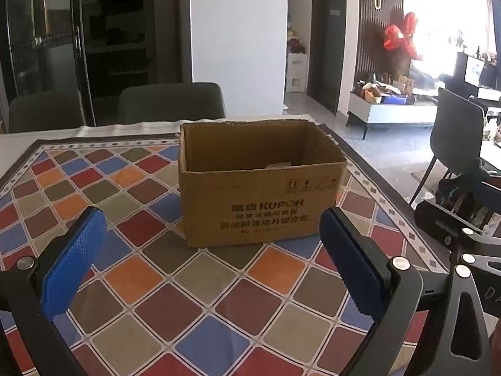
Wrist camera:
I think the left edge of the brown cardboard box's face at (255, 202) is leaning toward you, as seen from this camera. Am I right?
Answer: yes
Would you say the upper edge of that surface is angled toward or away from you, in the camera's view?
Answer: toward
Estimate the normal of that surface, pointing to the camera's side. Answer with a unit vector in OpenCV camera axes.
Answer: (0.18, 0.63, -0.76)
